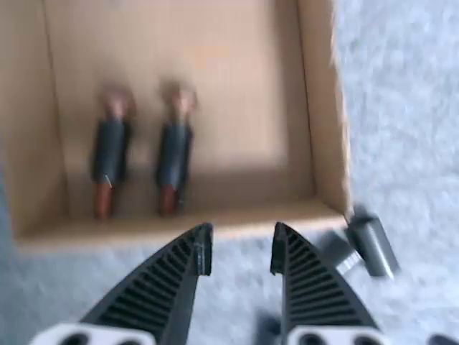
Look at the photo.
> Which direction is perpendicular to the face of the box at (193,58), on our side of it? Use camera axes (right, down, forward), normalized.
(-0.02, 0.03, -1.00)
